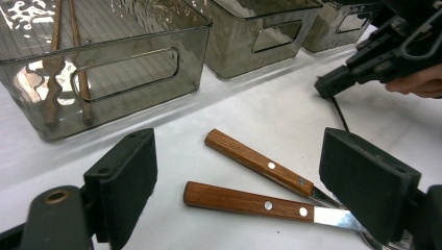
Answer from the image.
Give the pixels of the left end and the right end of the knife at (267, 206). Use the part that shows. (184, 192) and (366, 223)
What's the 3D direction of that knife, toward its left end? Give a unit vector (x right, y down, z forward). x=-0.98, y=-0.19, z=-0.08
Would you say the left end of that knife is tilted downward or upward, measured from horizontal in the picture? Up
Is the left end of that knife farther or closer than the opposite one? Closer
